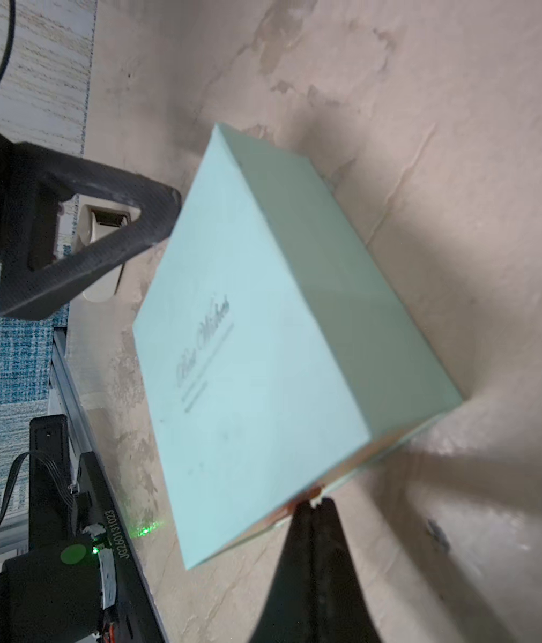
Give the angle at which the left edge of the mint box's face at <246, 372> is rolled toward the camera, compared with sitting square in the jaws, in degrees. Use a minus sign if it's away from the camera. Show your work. Normal (right, down, forward): (-0.79, -0.02, -0.61)
Line between the fingertips: (0.99, 0.01, -0.12)
Result: -46
